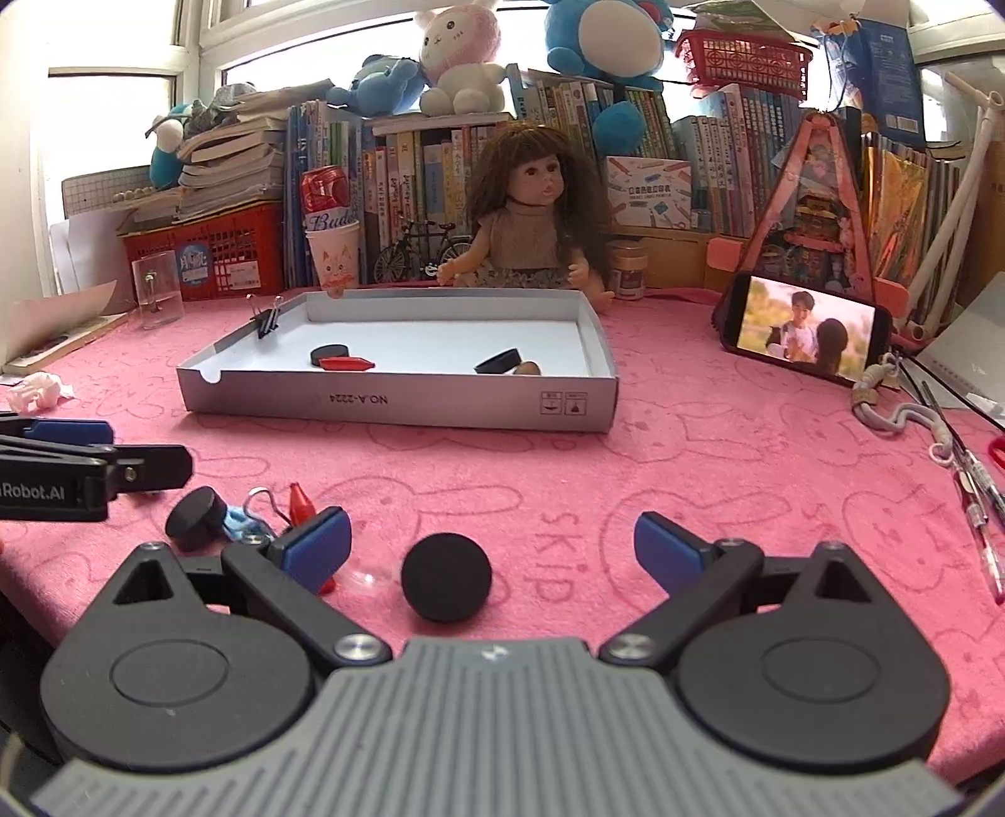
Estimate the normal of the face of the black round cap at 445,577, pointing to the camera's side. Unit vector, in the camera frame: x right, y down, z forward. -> (0.05, -0.34, -0.94)
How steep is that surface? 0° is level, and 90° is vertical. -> 43°
